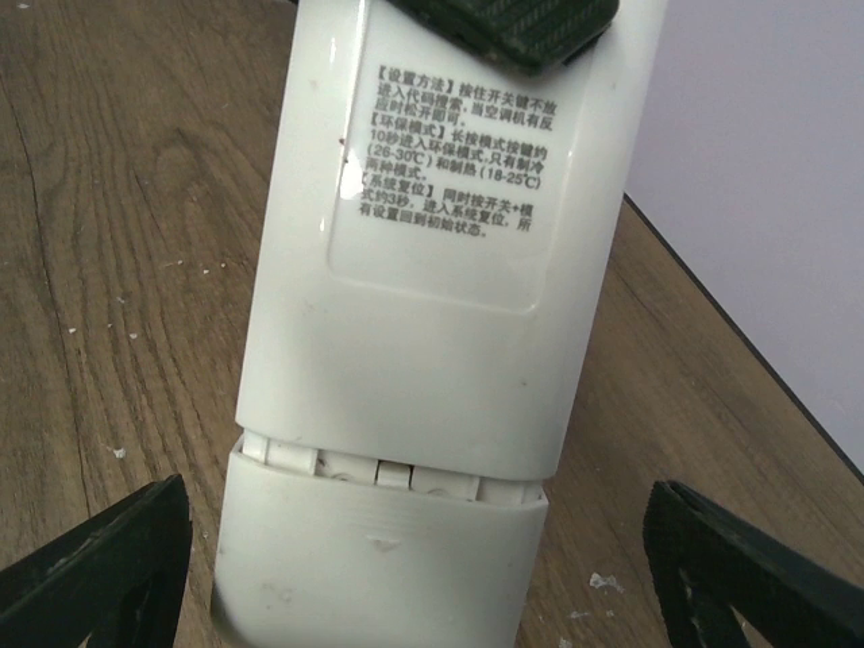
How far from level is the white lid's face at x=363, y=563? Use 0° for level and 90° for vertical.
42 degrees
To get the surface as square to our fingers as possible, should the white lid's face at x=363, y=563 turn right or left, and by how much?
turn it left by 5 degrees
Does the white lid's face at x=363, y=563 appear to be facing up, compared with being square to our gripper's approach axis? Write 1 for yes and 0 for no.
1
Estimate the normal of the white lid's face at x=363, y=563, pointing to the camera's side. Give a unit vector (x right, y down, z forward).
[0.08, 0.07, -0.99]
